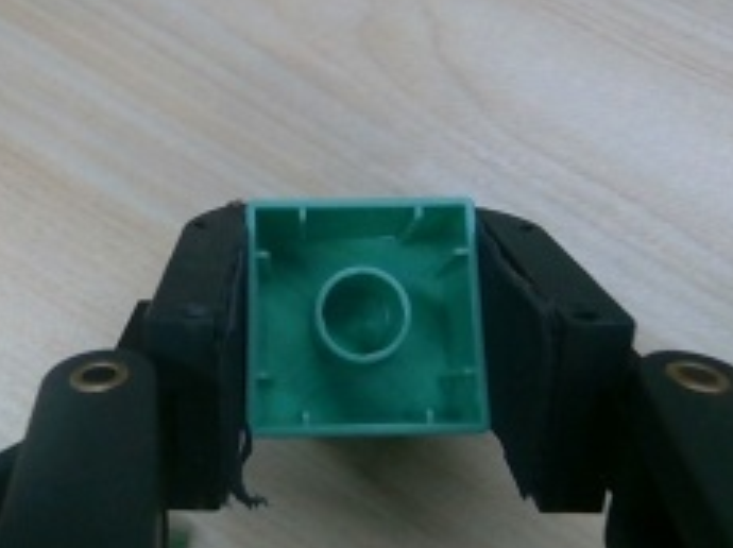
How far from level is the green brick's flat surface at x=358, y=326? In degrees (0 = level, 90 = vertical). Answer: 1°
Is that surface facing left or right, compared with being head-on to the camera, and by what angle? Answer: Right by 3°
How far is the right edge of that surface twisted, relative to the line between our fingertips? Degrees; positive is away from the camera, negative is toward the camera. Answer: -2
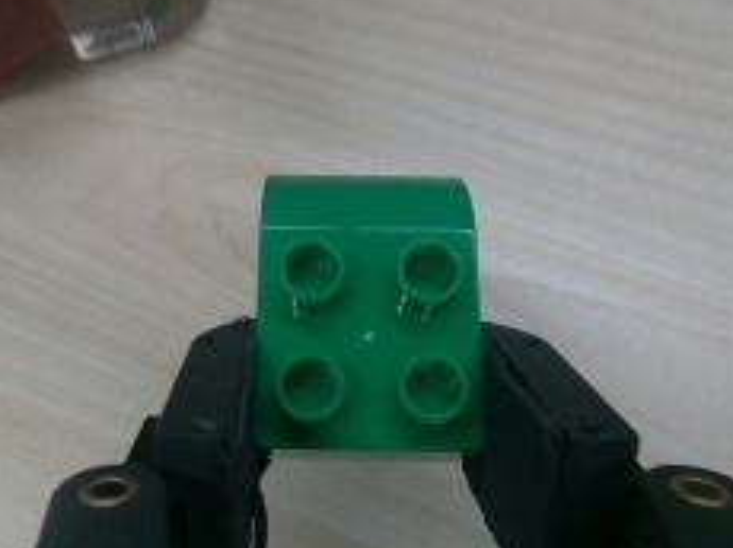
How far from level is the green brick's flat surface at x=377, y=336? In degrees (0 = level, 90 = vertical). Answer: 10°
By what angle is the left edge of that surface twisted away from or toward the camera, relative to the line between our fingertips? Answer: Away by 4°
